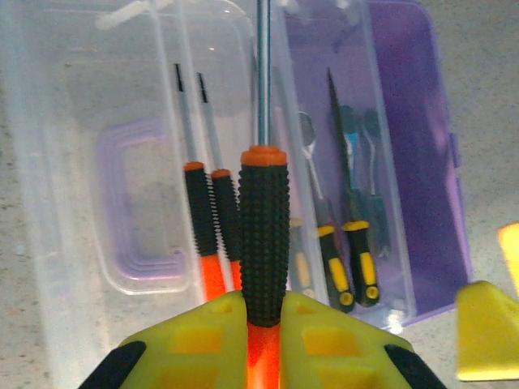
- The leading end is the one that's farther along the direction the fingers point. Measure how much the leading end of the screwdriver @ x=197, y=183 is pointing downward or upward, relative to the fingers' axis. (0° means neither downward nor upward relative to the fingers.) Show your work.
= Ends: upper x=177, y=63; lower x=217, y=298
Axis, lower to upper (right, down, forward): (-0.18, -0.98, 0.04)
Fingers: (0.02, -0.46, 0.89)
Result: 61 degrees upward
